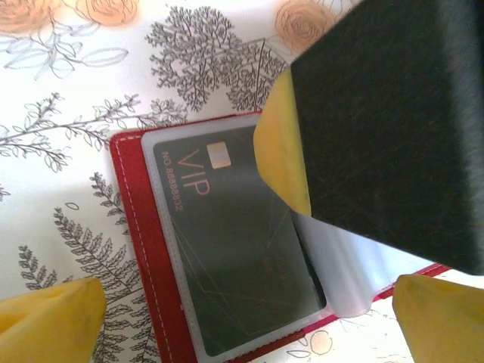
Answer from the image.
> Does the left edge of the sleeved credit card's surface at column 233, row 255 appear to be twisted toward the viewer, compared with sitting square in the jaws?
yes
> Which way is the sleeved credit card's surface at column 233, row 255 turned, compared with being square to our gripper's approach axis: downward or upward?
up
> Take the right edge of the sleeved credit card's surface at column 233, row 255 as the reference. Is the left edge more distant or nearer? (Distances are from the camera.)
nearer
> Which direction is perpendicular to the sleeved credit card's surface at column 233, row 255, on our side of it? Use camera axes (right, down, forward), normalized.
(0.22, -0.17, -0.96)
